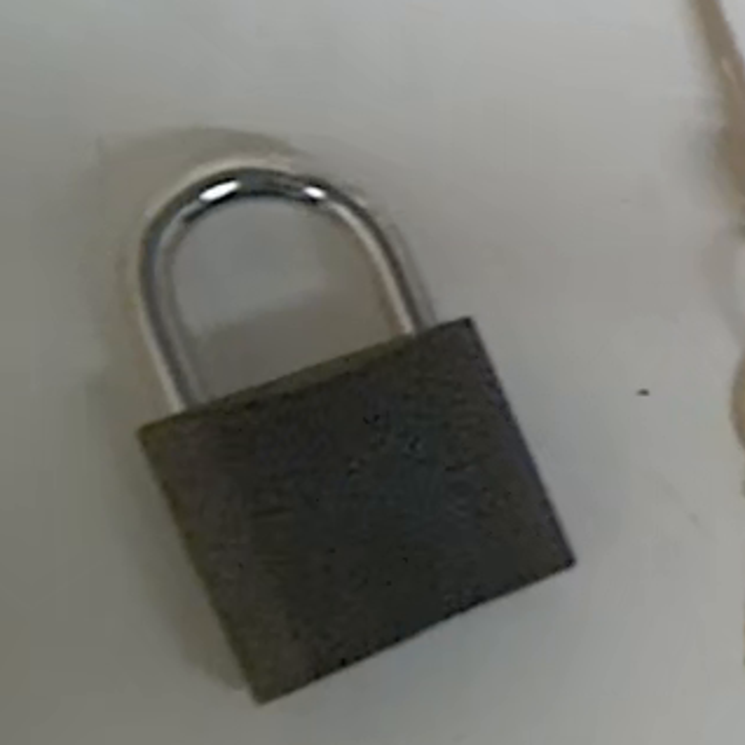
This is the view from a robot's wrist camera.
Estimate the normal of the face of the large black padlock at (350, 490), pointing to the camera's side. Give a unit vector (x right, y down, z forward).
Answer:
[0.11, -0.19, -0.98]
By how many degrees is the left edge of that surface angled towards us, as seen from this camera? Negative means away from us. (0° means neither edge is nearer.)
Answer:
5
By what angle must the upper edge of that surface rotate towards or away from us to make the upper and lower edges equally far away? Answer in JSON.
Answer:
{"turn": "towards", "degrees": 8}
